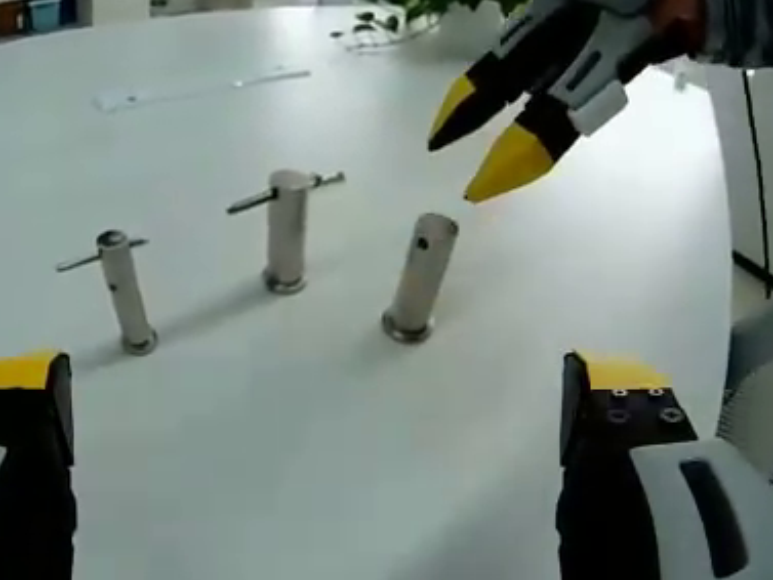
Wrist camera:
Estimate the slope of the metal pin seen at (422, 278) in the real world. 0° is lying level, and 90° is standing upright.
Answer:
89°
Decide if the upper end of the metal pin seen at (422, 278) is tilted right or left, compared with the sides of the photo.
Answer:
right
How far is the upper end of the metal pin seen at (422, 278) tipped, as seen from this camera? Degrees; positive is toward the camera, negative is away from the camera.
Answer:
42
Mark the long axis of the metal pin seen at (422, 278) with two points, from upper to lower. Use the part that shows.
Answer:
(441, 215) and (399, 341)
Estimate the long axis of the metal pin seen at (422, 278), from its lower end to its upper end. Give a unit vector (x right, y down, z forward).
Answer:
x=0.19, y=-0.70, z=-0.69
